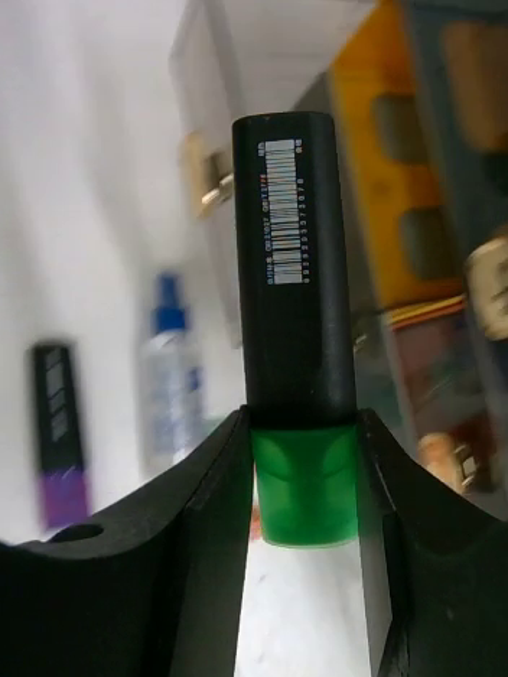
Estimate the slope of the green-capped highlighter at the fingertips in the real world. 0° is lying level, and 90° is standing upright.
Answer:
9°
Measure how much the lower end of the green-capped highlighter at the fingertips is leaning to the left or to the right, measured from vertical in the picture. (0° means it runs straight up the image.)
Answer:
Right by 5°
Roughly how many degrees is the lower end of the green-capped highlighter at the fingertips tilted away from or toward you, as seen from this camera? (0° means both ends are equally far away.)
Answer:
Away by 3°
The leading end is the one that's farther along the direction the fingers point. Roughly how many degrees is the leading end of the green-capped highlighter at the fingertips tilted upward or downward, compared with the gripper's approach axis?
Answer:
Up by 44°
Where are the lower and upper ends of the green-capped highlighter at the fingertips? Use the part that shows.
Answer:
(314, 547) and (278, 113)
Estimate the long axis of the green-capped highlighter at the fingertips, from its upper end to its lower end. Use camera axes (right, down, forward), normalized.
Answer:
[0.09, 1.00, 0.05]
